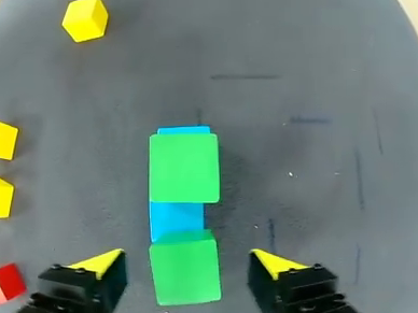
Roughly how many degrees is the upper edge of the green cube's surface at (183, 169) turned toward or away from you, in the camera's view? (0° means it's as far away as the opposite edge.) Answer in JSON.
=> {"direction": "away", "degrees": 4}
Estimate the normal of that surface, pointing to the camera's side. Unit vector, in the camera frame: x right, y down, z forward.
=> x=0.05, y=-0.13, z=-0.99
